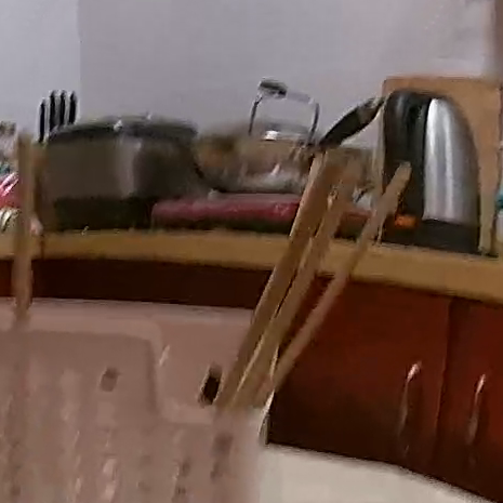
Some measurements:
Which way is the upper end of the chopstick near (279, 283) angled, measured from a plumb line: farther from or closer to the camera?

closer

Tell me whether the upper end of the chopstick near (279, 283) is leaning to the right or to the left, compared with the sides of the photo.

right

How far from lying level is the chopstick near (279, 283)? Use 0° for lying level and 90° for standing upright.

52°

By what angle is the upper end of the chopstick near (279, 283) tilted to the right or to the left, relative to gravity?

21° right

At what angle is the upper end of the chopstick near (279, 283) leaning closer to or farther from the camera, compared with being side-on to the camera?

38° closer

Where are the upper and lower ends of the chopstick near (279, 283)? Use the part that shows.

(334, 157) and (219, 408)

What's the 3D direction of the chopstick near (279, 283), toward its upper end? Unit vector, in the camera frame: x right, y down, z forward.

(0.32, -0.76, -0.56)

